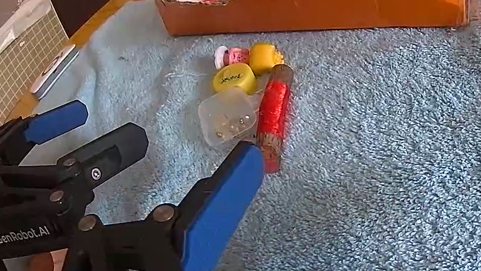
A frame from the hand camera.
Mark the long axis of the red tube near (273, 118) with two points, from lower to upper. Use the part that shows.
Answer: (267, 173) and (281, 63)
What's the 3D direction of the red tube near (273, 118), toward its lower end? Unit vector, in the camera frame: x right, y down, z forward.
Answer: x=-0.17, y=0.79, z=-0.58
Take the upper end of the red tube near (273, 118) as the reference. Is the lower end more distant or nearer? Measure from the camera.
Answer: nearer
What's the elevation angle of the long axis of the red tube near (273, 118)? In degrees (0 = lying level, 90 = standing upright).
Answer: 1°
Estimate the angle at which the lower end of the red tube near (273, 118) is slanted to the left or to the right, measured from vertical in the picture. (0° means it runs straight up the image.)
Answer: 7° left
